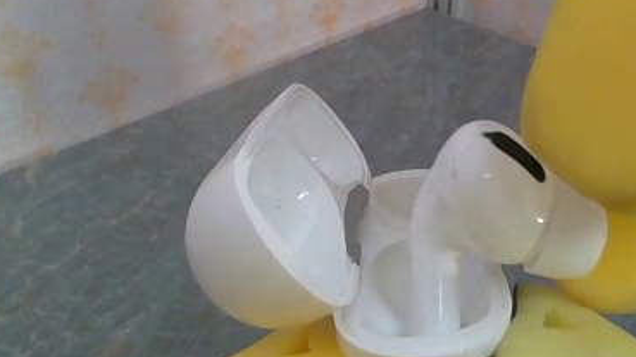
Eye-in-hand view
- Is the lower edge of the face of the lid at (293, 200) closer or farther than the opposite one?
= closer
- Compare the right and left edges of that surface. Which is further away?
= the right edge
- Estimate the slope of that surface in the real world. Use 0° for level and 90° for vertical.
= 44°
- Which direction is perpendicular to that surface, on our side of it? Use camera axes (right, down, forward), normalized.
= (0.66, -0.53, -0.53)
